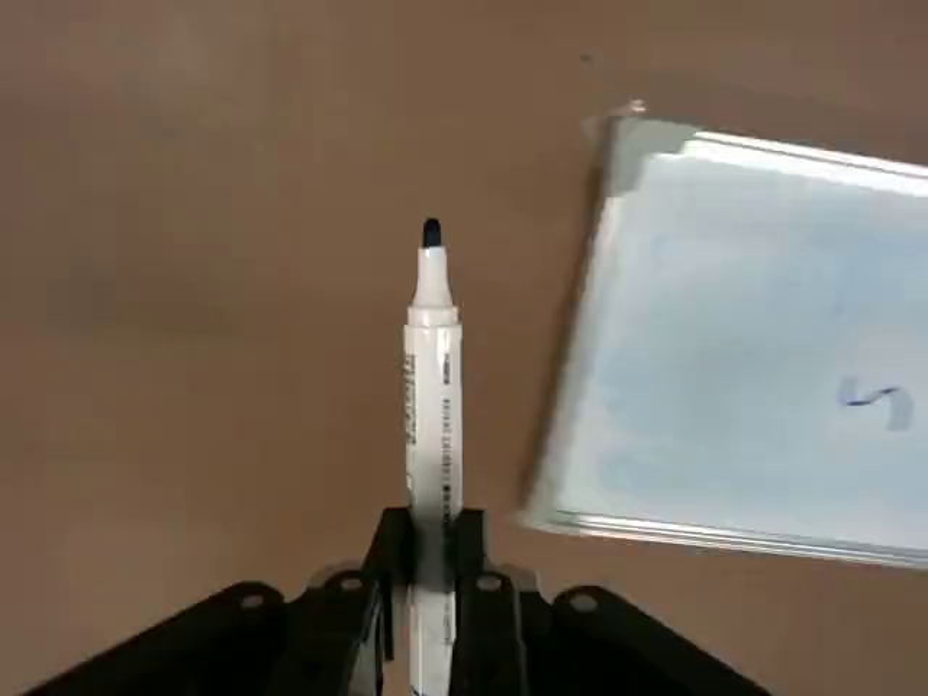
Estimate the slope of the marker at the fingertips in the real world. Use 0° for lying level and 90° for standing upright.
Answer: 16 deg.
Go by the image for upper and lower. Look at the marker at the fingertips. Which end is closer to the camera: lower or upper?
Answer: Upper.
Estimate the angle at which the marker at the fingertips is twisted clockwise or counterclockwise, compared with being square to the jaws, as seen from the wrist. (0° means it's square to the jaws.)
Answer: 1 deg clockwise.
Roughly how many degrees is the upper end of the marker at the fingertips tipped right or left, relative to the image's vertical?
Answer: 0 deg.
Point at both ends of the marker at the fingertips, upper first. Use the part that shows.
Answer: 432,219 and 432,695
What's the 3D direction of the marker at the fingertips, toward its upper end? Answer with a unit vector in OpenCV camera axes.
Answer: x=0.01, y=-1.00, z=-0.08
